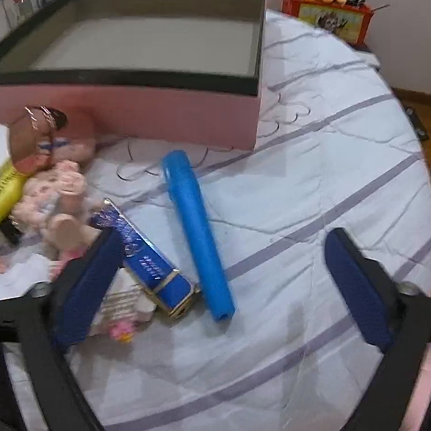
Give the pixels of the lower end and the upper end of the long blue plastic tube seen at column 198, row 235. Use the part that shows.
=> column 226, row 319 and column 173, row 151
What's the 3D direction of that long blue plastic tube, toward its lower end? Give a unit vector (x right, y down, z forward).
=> [0.30, 0.85, -0.43]
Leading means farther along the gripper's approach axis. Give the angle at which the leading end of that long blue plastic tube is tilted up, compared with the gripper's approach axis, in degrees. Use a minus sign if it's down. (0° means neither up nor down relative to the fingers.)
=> 36
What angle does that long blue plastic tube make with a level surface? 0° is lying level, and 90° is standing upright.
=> 2°
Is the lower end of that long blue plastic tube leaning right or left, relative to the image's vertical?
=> right
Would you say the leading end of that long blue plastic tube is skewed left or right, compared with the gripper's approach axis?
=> left
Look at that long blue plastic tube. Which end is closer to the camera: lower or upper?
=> lower
